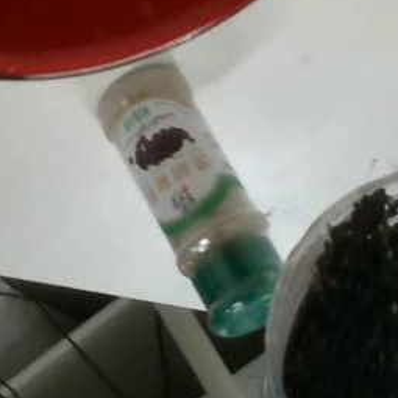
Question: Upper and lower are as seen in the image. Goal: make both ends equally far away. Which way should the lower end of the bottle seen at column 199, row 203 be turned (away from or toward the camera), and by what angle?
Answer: turn it away from the camera by 26 degrees

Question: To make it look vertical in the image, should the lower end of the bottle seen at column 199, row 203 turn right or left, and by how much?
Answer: turn it left by 28 degrees

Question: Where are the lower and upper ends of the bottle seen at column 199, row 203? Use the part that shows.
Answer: column 265, row 325 and column 129, row 73

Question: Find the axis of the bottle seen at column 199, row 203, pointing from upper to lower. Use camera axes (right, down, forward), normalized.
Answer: x=0.43, y=0.80, z=-0.43

